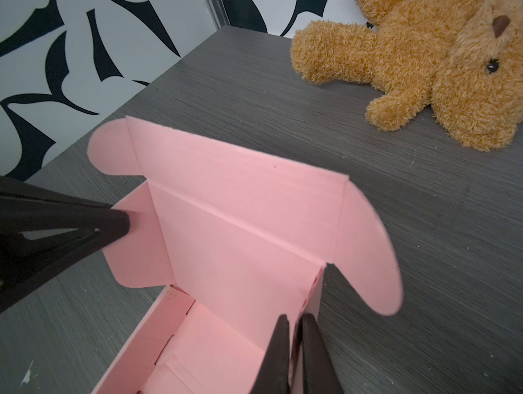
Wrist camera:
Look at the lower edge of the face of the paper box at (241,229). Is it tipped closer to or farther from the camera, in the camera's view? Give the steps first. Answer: Normal (right, down, forward): (-0.63, 0.37, -0.69)
Result: Farther.
